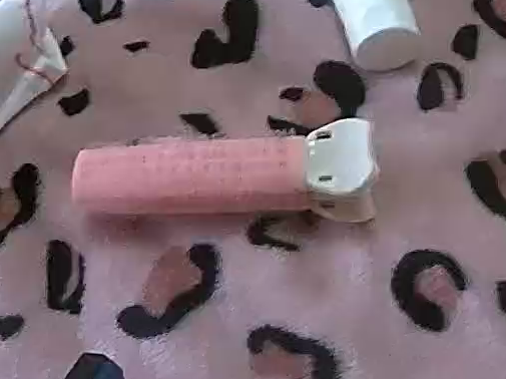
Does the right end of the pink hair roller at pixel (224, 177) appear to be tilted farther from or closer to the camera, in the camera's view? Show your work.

Ends: right (377, 174); left (71, 180)
Axis, left to right (right, down, forward): [0.99, -0.02, -0.13]
Result: closer to the camera

